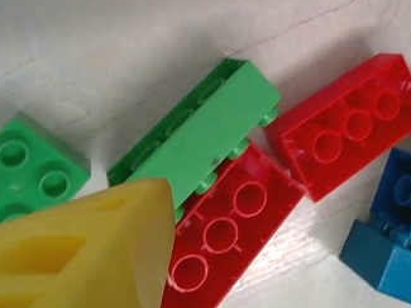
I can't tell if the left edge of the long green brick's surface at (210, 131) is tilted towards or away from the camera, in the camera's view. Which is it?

Towards the camera.

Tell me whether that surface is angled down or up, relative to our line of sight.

Down.

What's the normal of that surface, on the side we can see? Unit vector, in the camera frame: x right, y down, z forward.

[0.21, 0.19, -0.96]

